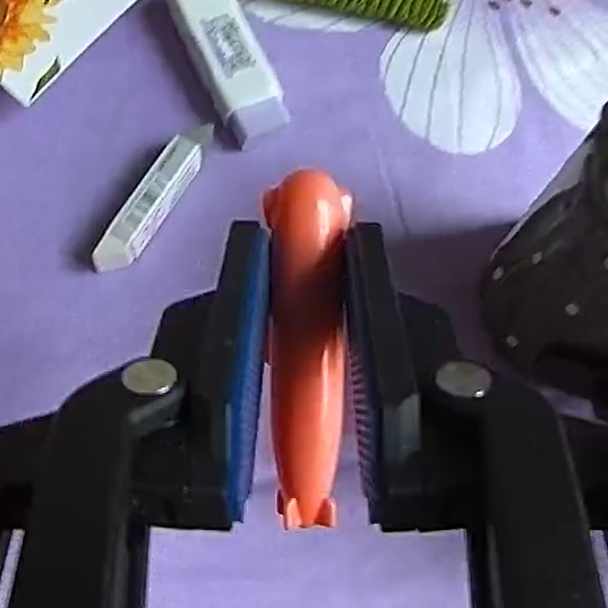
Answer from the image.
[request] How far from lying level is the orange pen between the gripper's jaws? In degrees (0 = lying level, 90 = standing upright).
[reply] 20°
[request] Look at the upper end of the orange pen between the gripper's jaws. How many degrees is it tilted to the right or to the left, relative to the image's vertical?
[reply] 0°
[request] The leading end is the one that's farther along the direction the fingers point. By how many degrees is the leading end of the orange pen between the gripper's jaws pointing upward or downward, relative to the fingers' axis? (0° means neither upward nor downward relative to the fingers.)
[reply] Upward by 59°
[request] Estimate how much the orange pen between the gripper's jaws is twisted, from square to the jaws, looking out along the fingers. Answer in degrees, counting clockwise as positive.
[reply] 0
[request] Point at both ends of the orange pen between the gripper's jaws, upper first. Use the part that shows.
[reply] column 307, row 169 and column 306, row 529
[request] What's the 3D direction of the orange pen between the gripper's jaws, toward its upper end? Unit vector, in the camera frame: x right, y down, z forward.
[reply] (0.01, -1.00, -0.07)
